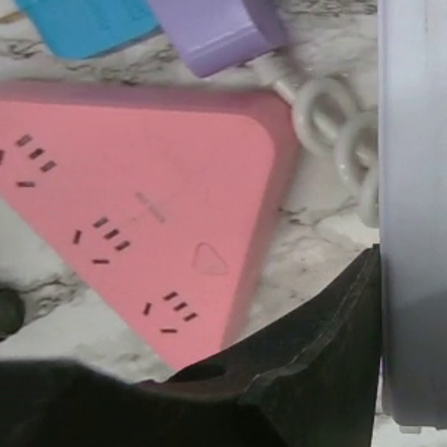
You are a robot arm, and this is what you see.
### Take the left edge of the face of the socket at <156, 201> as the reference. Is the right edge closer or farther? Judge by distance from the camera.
closer

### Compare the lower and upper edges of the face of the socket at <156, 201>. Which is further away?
lower

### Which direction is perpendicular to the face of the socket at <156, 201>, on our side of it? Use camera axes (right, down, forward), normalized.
x=-0.40, y=0.44, z=-0.80

